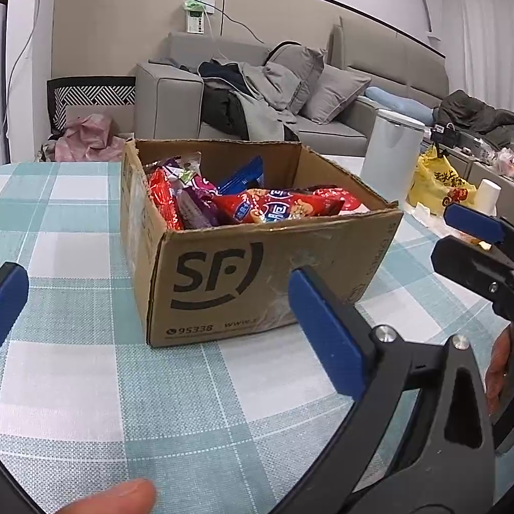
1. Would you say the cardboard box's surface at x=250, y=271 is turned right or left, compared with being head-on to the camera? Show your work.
Normal (right, down, forward): x=0.40, y=0.60, z=-0.69
Result: Right.
